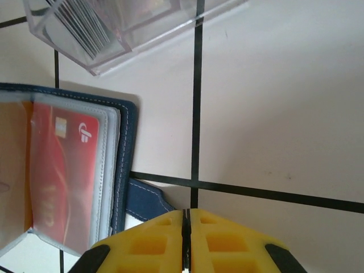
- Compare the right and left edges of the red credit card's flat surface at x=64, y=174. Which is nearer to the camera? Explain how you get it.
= Normal (right, down, forward): x=-0.38, y=0.11, z=-0.92
Result: the right edge
